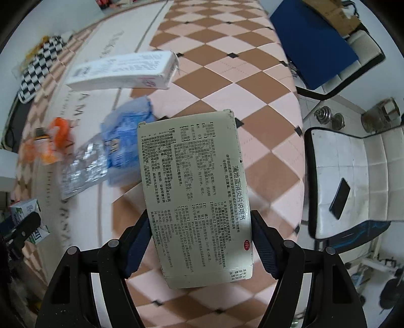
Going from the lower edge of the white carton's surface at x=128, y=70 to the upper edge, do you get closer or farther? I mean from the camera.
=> farther
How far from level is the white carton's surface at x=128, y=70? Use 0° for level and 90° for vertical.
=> 1 deg
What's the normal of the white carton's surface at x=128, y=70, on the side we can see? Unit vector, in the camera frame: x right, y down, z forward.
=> x=-0.06, y=-0.15, z=-0.99
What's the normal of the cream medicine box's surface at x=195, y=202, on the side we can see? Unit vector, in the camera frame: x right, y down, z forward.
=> x=0.00, y=-0.09, z=-1.00
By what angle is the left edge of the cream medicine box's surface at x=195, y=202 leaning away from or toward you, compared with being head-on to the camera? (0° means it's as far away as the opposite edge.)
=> away from me by 2 deg
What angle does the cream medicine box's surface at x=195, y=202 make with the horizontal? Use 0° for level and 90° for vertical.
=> 6 deg
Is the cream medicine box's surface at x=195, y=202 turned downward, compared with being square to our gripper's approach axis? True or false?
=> false
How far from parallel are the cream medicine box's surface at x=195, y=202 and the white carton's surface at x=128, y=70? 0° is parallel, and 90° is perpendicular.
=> 5 deg
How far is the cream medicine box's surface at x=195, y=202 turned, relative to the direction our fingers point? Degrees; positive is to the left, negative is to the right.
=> 1
